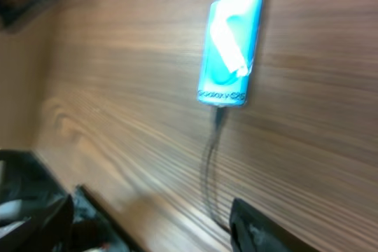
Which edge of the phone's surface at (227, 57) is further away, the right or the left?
left
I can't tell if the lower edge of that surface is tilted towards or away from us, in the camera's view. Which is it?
towards
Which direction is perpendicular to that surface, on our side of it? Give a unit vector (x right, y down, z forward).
x=-0.60, y=-0.09, z=-0.80
